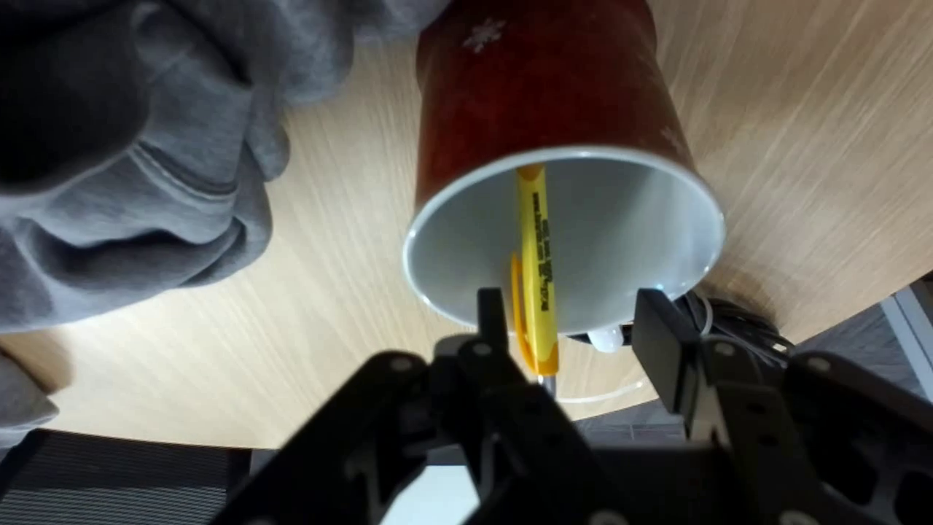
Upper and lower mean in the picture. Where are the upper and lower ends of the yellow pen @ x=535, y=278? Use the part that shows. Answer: x=530, y=164 and x=541, y=395
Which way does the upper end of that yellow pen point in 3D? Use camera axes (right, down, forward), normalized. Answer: (-0.06, -0.99, -0.13)
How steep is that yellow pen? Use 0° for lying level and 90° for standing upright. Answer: 47 degrees.
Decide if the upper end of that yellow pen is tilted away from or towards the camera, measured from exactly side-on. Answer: Towards.
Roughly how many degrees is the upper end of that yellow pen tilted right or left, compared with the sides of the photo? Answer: Left by 3 degrees.
